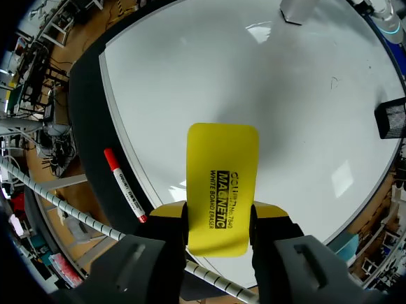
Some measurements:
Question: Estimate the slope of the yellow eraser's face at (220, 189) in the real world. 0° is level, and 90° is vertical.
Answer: 7 degrees

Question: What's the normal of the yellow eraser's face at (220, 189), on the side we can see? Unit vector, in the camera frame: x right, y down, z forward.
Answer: x=-0.05, y=-0.03, z=-1.00

